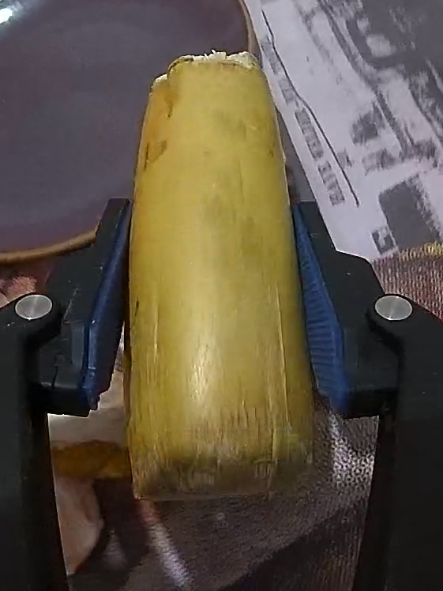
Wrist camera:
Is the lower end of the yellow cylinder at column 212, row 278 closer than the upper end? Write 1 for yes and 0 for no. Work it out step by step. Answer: Ends: lower column 227, row 496; upper column 198, row 55
Axis, upper to lower (right, down, forward): (0.07, 0.96, -0.28)
Result: 1
